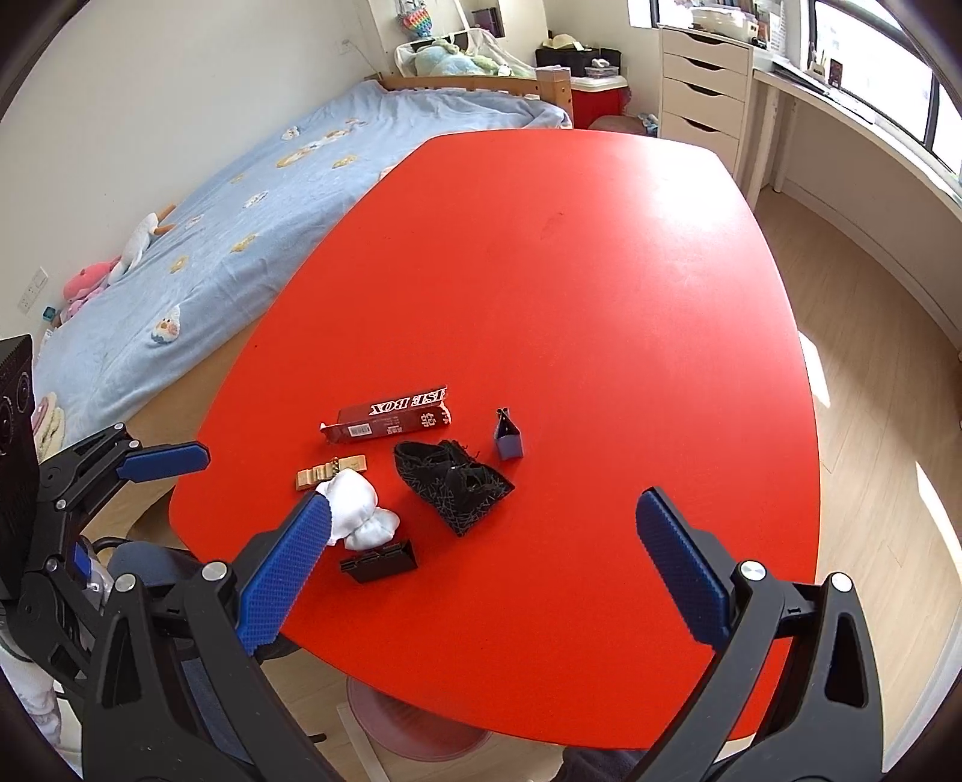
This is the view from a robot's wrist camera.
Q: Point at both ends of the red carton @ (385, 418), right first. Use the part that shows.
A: (450, 404) and (320, 432)
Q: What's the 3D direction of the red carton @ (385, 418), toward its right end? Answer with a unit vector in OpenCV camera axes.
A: (0.97, -0.21, -0.06)
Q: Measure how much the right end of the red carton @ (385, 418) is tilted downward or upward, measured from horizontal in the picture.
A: up by 12°
